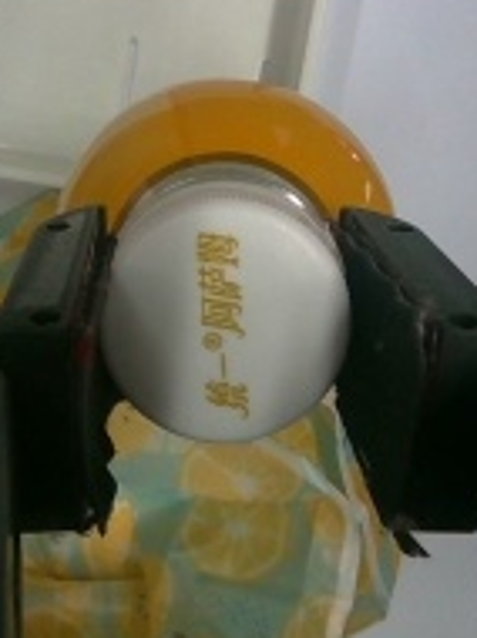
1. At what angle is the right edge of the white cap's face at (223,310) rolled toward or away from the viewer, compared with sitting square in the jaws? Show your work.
Normal (right, down, forward): x=0.04, y=0.30, z=-0.95
Line between the fingertips: x=0.99, y=-0.01, z=0.11
Result: Toward by 4 degrees.
